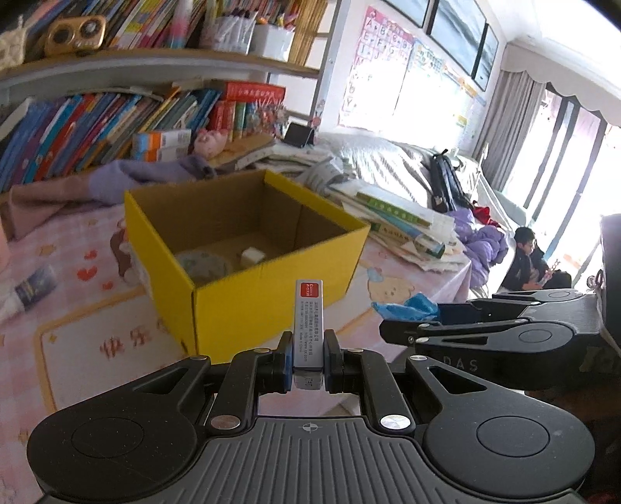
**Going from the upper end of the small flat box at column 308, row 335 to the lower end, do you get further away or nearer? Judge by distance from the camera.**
nearer

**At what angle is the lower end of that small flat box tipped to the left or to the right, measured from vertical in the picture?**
1 degree left

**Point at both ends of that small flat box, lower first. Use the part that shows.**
column 308, row 390 and column 309, row 279

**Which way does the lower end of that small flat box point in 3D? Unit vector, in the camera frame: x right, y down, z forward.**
(-0.01, 0.64, -0.77)

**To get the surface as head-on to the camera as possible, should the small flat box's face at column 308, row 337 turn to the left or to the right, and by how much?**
turn it 1 degree right

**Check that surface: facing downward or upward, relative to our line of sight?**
up

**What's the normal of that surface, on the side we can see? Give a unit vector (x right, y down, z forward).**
(-0.01, -0.78, -0.62)

